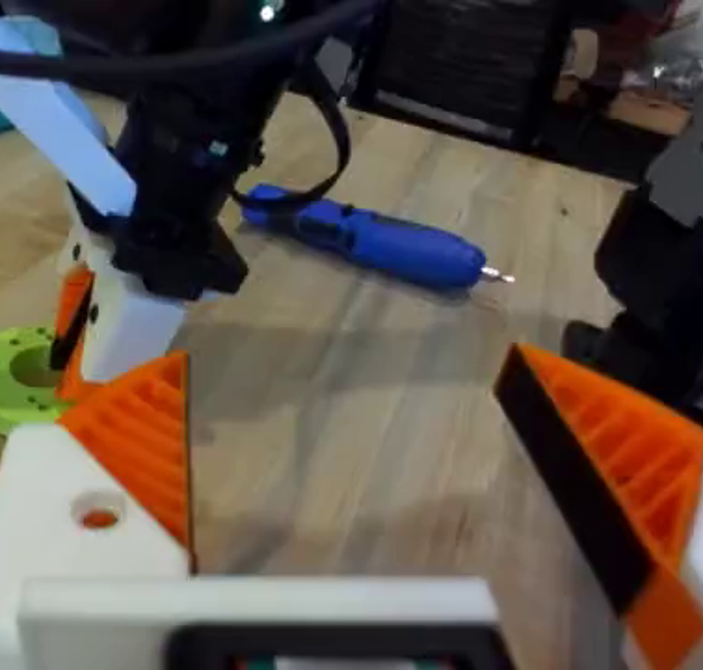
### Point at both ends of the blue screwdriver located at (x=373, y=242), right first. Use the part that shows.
(x=514, y=279) and (x=244, y=208)

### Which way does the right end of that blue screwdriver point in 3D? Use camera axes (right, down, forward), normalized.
x=0.94, y=0.31, z=-0.13

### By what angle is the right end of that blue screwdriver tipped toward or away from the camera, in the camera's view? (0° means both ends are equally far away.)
Toward by 8 degrees

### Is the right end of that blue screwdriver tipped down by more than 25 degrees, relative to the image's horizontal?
No

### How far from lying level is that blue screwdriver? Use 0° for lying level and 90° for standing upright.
4 degrees

